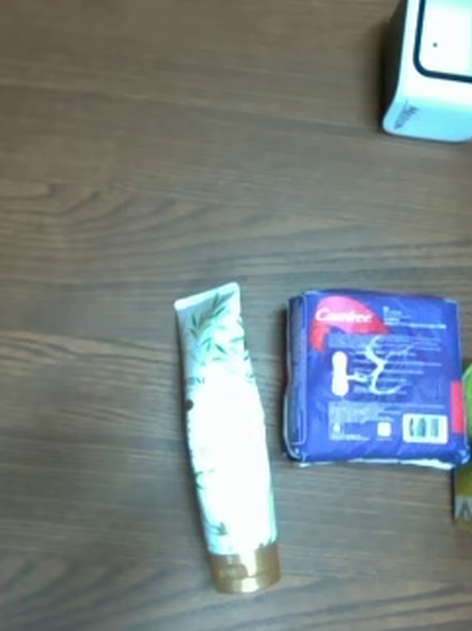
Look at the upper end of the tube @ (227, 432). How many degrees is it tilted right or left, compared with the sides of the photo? 8 deg left
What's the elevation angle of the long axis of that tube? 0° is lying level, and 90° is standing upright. 3 deg
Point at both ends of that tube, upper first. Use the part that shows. (208, 286) and (248, 592)
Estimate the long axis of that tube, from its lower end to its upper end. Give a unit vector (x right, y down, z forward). [-0.14, -0.98, 0.11]
